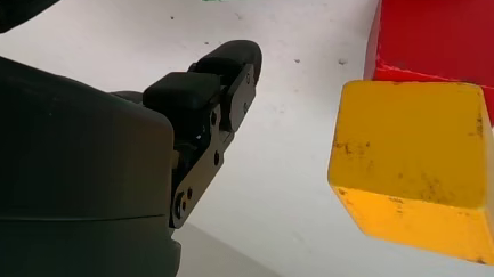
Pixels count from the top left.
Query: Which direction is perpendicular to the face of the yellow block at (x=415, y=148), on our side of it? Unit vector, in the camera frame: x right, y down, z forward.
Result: [-0.37, -0.46, -0.81]
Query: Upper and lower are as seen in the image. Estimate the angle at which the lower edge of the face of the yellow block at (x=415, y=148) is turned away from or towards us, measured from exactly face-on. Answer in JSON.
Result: {"direction": "towards", "degrees": 27}
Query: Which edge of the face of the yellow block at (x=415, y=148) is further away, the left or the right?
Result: left
